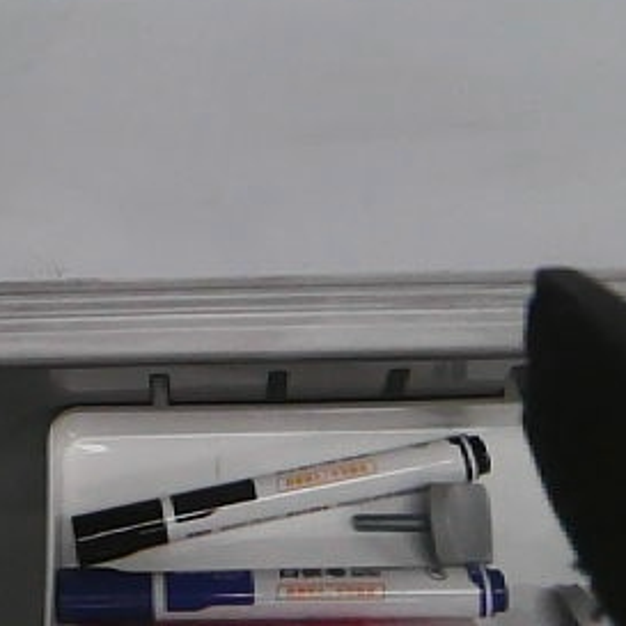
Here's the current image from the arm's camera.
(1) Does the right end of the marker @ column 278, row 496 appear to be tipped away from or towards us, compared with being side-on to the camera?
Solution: away from us
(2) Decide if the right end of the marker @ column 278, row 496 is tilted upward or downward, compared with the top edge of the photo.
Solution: upward
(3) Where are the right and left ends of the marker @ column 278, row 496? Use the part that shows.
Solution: column 487, row 450 and column 74, row 542
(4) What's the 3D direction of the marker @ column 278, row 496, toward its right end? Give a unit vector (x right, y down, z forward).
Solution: x=0.95, y=-0.22, z=0.21
